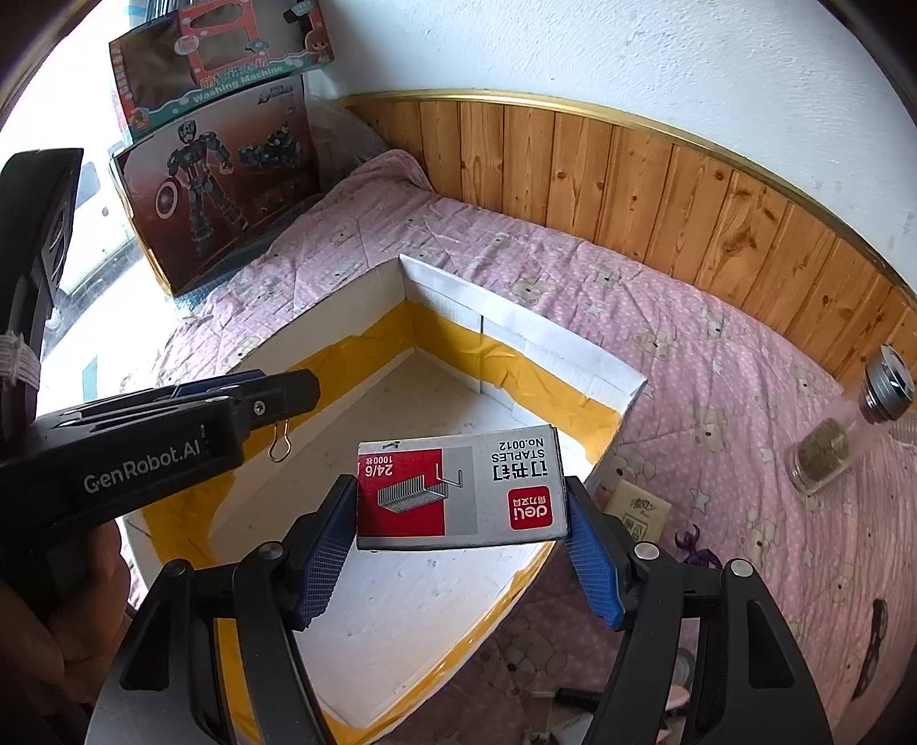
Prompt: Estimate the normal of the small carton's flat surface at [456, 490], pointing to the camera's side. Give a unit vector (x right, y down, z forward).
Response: x=-0.12, y=-0.51, z=-0.85

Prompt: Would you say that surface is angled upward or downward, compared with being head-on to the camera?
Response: up

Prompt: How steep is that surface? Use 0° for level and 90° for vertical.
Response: 10 deg

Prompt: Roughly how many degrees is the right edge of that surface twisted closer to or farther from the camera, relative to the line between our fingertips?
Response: 7 deg closer

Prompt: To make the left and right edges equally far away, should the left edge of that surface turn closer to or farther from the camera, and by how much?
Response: turn it 7 deg closer to the camera

